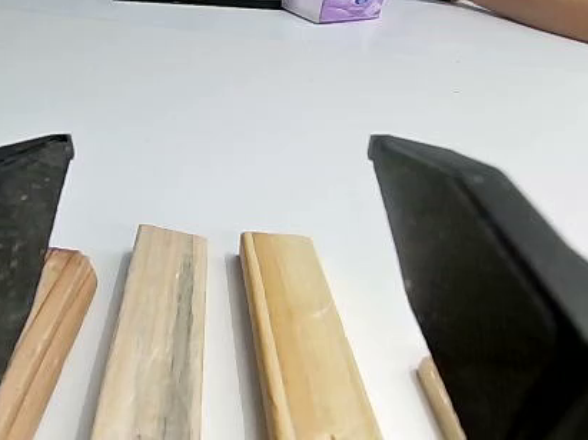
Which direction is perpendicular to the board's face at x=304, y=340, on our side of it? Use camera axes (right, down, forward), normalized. (0.15, -0.73, -0.66)
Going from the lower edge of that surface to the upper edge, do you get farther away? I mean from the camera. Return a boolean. True
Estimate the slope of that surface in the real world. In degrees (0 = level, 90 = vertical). 0°
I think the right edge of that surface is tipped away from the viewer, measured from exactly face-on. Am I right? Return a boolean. True
